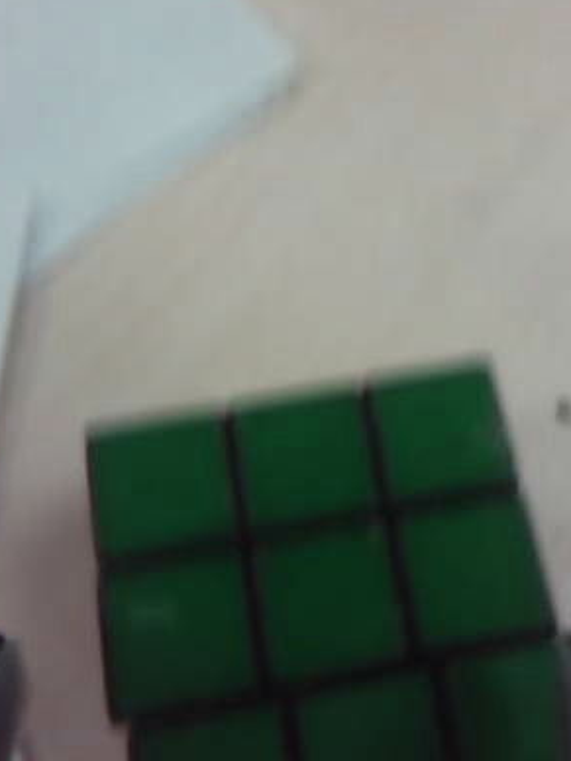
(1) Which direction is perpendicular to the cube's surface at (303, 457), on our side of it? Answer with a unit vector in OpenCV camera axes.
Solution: (-0.01, -0.26, -0.97)
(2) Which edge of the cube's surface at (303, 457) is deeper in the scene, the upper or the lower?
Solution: Upper.
